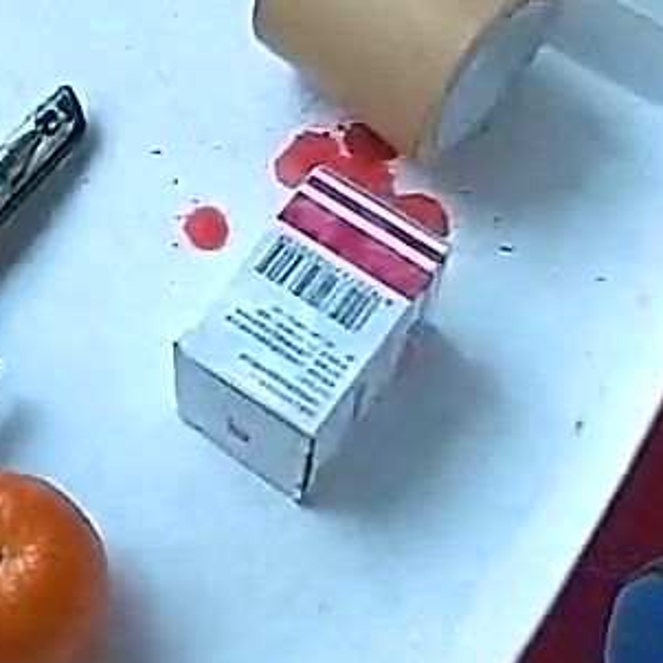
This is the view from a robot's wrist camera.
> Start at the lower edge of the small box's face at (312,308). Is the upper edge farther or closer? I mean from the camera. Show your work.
Normal (right, down, forward): [0.08, -0.43, -0.90]
Result: farther
